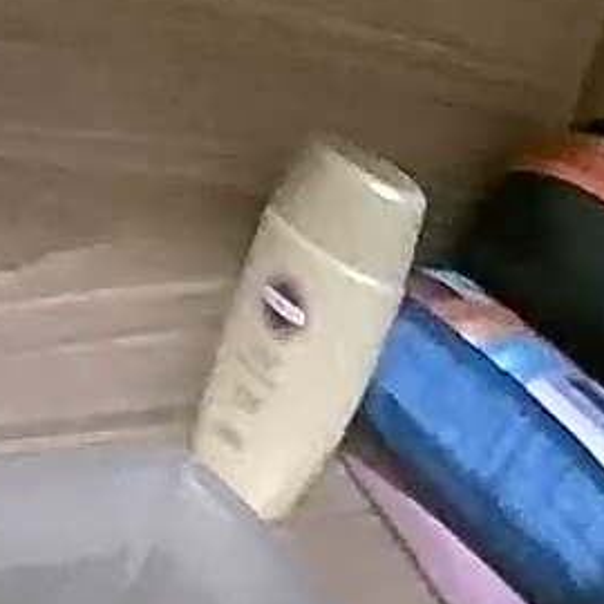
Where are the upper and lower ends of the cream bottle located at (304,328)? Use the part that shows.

(368,154) and (233,501)

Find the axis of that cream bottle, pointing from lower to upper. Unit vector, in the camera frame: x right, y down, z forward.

x=0.36, y=-0.86, z=-0.35

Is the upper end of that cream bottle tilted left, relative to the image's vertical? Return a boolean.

false

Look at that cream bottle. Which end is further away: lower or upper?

the lower end

